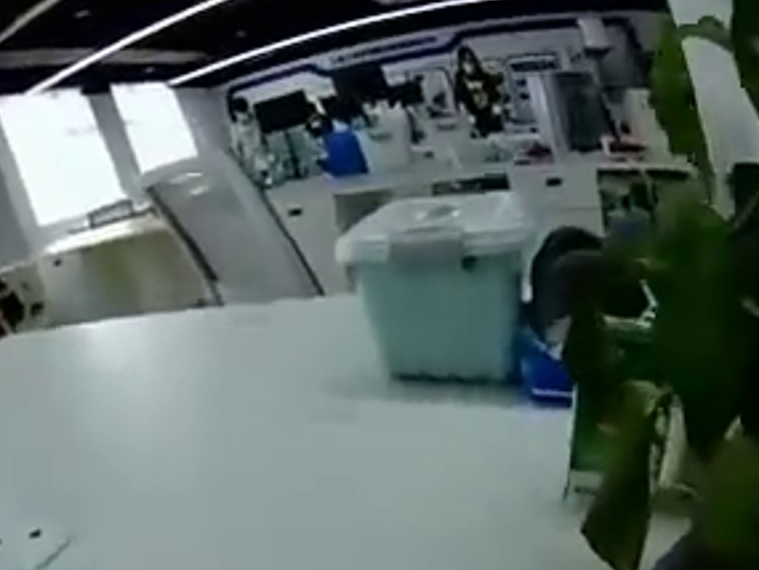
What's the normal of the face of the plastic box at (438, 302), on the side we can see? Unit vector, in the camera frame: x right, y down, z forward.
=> x=-0.19, y=0.34, z=-0.92
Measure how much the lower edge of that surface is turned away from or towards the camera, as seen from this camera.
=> away from the camera by 21 deg
